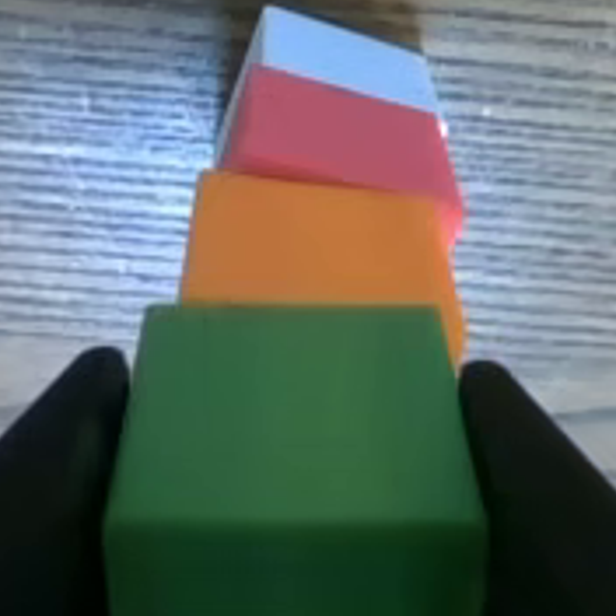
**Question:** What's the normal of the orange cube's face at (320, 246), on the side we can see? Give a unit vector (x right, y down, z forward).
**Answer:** [0.11, -0.76, -0.64]

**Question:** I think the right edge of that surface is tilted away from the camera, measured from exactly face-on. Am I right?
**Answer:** yes

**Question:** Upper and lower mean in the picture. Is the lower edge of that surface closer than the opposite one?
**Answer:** yes

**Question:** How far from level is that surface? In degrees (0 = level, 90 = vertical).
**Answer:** 82°

